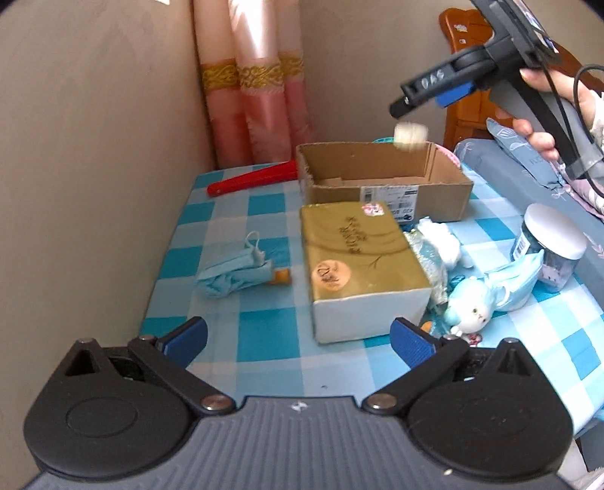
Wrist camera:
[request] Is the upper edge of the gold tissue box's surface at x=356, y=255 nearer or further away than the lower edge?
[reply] further away
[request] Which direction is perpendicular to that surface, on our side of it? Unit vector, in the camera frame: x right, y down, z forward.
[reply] [-0.05, -0.76, -0.65]
